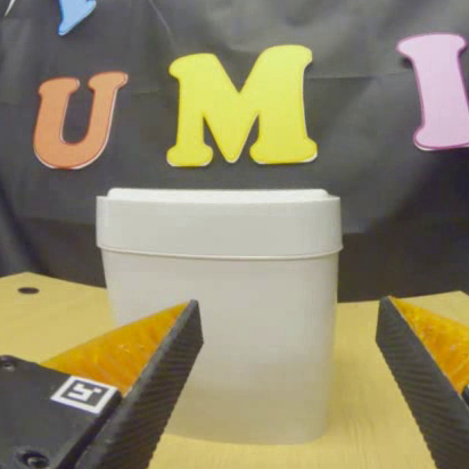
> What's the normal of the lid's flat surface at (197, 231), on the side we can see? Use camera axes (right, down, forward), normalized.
(-0.17, 0.15, -0.97)
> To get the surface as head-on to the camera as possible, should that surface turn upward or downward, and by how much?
Turn it 8 deg up.
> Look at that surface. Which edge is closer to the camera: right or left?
Right.
